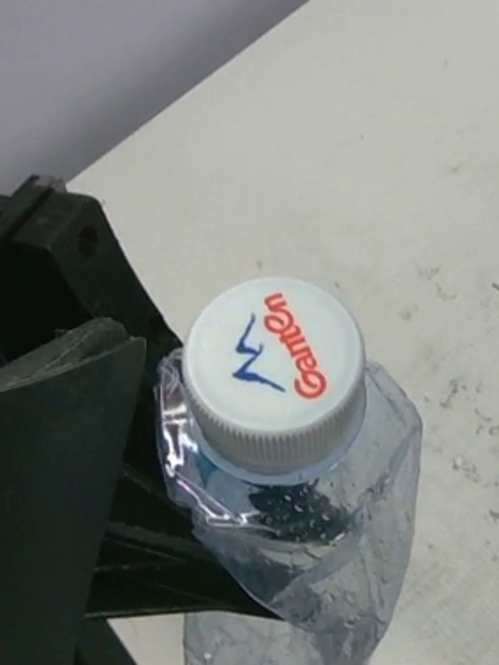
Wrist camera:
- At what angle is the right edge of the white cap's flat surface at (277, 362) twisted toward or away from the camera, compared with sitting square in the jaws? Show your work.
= Normal (right, down, forward): (-0.12, -0.45, -0.88)
Line between the fingertips: (0.99, 0.01, -0.13)
Result: 1 deg toward
